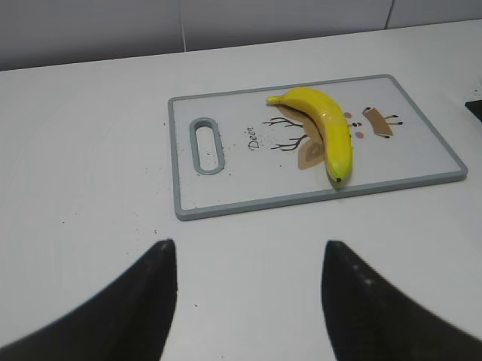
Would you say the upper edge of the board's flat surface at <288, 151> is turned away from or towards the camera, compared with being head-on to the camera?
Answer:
Away from the camera
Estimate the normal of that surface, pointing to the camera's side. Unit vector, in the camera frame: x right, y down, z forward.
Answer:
x=-0.01, y=-0.65, z=-0.76
